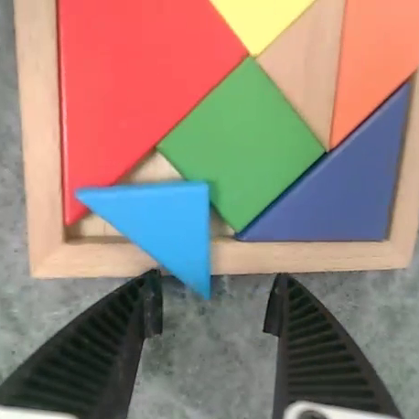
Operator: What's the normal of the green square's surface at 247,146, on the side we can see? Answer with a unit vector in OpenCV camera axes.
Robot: [0.21, 0.22, -0.95]
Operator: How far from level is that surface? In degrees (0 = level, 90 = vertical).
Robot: 2°
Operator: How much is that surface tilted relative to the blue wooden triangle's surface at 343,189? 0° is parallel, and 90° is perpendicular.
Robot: 2°
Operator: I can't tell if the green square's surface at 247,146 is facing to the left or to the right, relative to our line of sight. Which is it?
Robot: Right
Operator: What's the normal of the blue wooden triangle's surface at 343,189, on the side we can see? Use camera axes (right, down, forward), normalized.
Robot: [0.22, 0.20, -0.95]
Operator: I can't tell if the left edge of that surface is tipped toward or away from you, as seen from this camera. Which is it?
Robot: Toward
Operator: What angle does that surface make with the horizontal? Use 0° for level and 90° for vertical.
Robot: 1°
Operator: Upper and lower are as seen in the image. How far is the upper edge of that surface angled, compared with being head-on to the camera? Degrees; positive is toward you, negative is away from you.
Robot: 11
